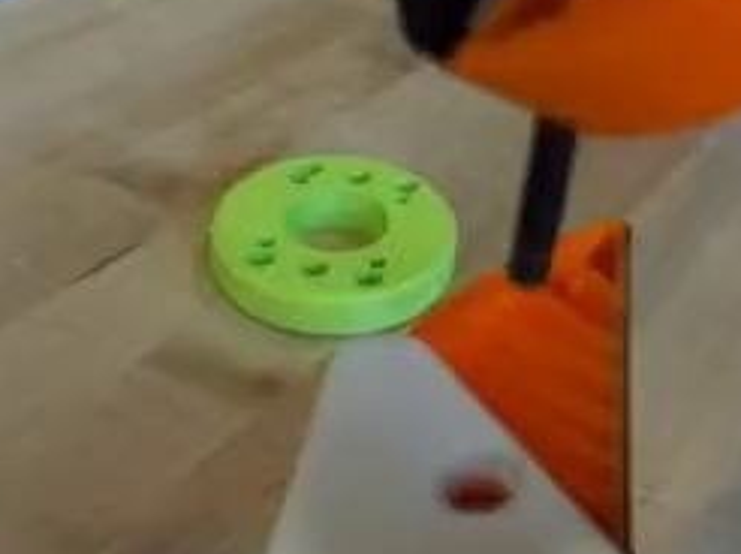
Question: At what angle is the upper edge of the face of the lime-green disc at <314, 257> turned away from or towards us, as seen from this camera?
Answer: Away from us by 50°.

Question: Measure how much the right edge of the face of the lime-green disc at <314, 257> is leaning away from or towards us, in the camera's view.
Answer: 0°.

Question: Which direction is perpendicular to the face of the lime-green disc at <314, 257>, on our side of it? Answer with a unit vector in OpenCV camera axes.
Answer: [0.02, -0.75, -0.66]

